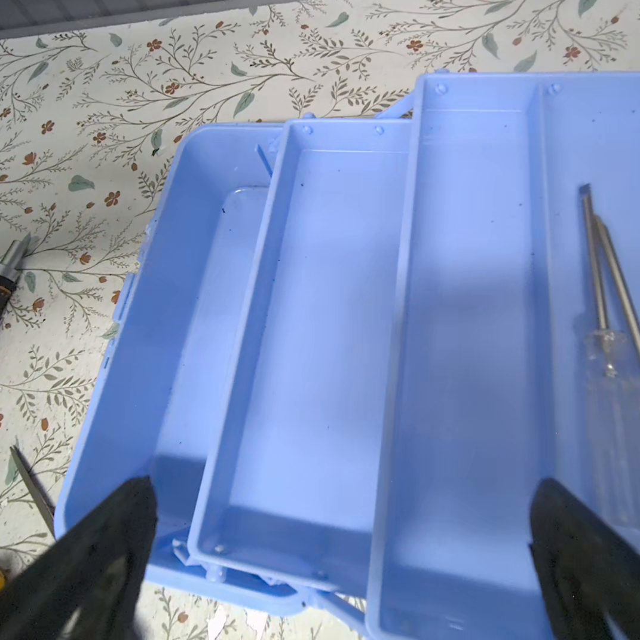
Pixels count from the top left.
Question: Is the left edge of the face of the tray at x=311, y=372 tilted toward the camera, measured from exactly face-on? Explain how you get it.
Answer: Normal (right, down, forward): (-0.21, -0.29, -0.93)
Result: nope

